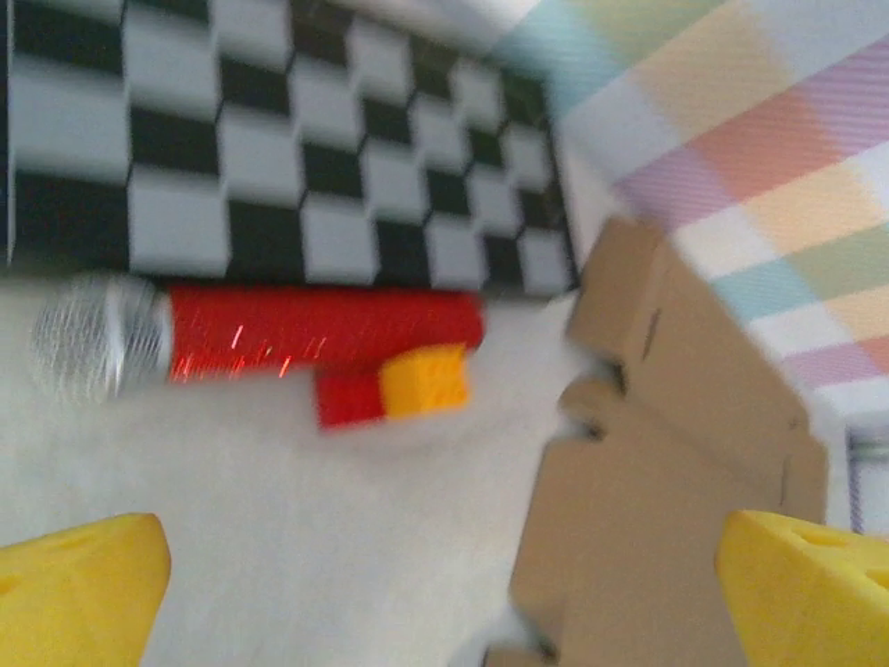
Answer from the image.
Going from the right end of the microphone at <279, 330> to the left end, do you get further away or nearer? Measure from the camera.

Nearer

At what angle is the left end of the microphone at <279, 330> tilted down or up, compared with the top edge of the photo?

Down by 3°

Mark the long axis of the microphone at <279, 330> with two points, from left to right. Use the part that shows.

<31, 345> and <482, 319>

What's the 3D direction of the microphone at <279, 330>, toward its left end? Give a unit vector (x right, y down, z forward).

x=-0.76, y=0.06, z=-0.65

